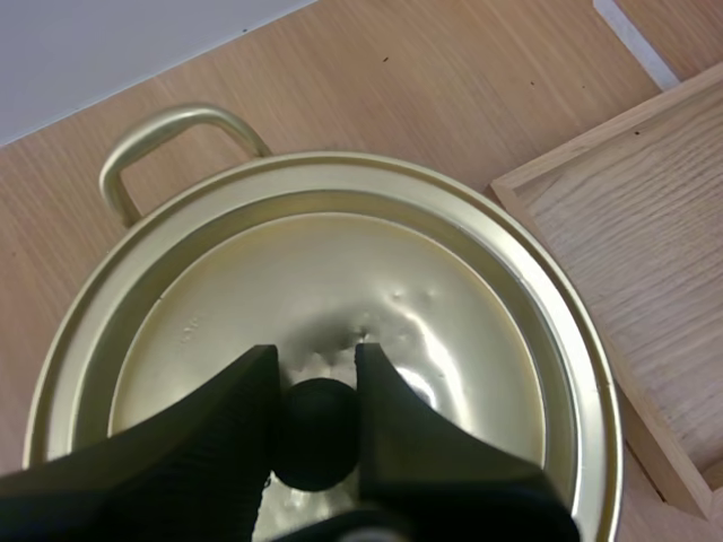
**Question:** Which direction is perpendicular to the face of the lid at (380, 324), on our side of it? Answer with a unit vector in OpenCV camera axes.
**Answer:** x=-0.02, y=-0.20, z=-0.98

